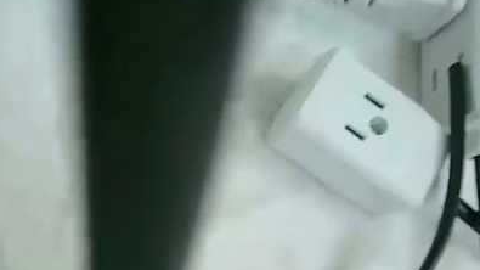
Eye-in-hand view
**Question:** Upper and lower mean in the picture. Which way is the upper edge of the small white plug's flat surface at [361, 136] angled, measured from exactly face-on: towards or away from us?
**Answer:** away

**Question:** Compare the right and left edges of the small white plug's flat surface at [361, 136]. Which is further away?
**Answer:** right

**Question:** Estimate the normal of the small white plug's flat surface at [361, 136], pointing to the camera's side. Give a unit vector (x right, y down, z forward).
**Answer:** [0.35, -0.31, -0.88]

